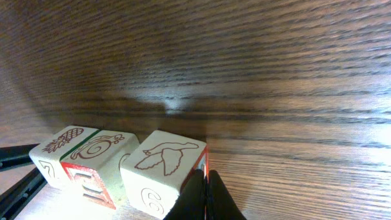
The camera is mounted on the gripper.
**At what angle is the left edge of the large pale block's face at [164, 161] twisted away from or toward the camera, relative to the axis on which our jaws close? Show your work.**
Normal (right, down, forward): x=-0.07, y=-0.85, z=-0.52
Line between the fingertips: x=1.00, y=0.01, z=-0.05
Result: Away by 3 degrees.

